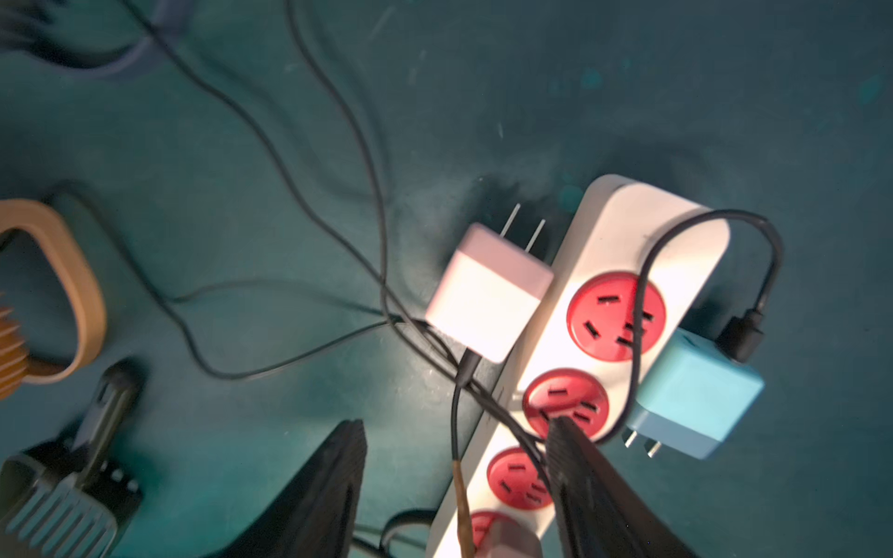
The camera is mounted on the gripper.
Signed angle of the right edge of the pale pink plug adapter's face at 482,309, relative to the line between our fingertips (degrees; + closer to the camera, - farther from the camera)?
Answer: 7
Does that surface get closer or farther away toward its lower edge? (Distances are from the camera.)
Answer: Farther away.
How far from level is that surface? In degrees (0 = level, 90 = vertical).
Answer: 4 deg.
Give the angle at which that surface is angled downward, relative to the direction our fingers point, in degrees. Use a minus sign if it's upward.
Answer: -12
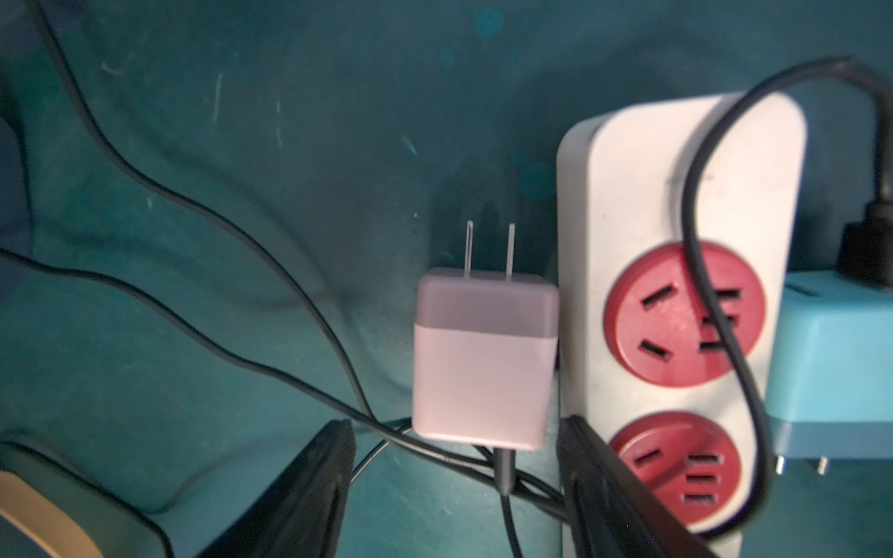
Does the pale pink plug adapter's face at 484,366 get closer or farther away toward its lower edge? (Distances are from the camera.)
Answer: Farther away.
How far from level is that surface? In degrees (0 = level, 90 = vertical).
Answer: 9 deg.
